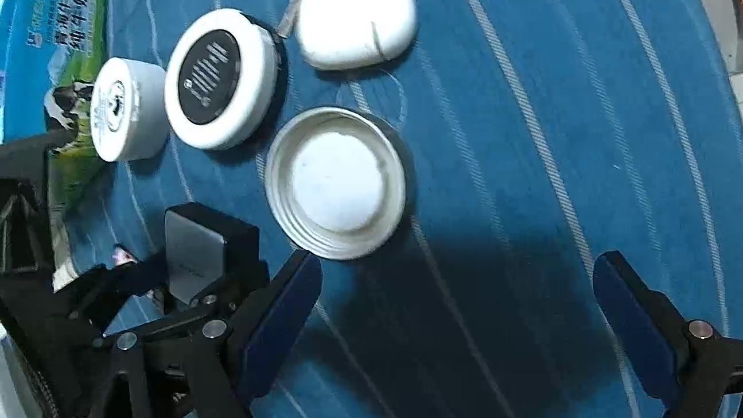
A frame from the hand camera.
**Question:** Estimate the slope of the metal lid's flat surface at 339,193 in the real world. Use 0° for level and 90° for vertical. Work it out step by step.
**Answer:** Normal (right, down, forward): x=-0.36, y=0.18, z=-0.92
Up: x=-0.32, y=0.21, z=-0.92
Result: 3 deg

